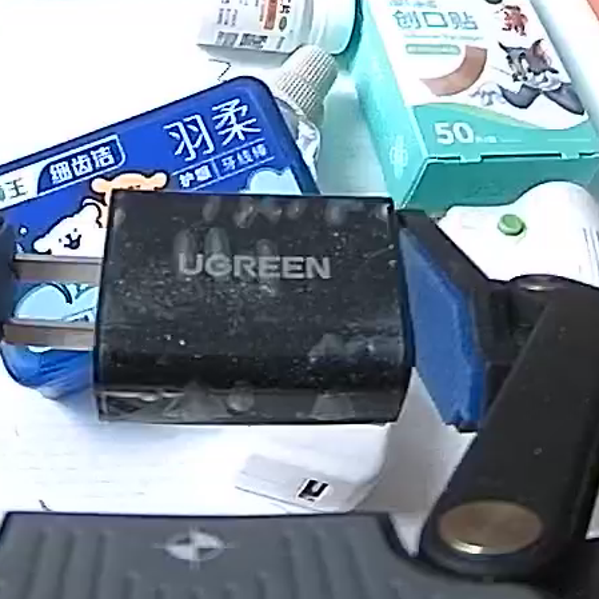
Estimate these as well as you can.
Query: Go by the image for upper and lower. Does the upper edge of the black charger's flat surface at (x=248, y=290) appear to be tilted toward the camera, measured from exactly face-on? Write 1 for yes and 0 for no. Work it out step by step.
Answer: Normal (right, down, forward): (0.10, -0.52, -0.85)
Result: 0
